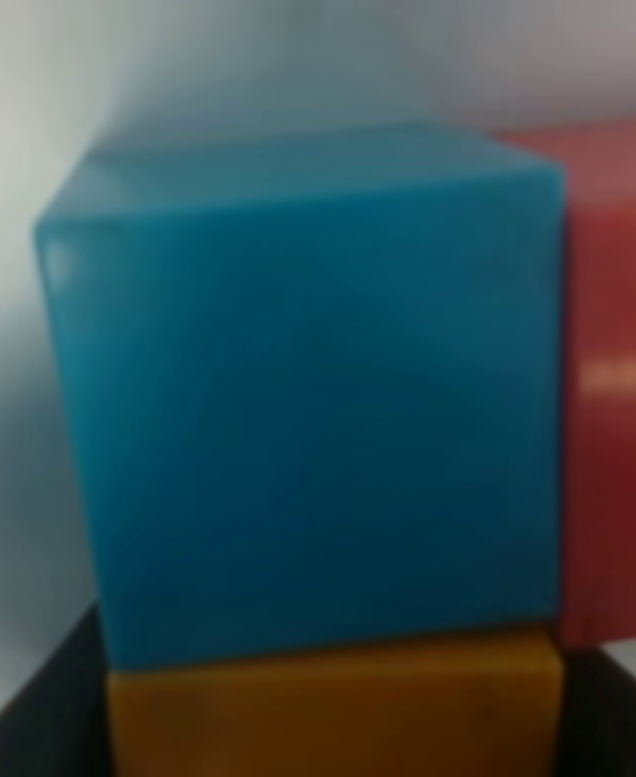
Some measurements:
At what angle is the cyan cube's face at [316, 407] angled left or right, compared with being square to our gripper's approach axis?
right by 4°
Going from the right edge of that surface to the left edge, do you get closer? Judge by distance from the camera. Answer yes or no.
yes
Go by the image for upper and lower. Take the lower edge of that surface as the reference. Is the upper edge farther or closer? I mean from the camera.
closer
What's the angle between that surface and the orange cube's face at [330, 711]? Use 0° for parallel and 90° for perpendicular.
3°
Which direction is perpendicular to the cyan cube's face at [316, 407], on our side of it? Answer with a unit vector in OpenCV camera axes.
x=0.14, y=0.37, z=-0.92
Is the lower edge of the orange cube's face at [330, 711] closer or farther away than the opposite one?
farther away
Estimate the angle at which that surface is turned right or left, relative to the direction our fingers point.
right by 2°
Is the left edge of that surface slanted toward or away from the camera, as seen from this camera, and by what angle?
toward by 9°
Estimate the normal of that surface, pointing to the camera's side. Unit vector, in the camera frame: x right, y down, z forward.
x=0.11, y=0.34, z=-0.93
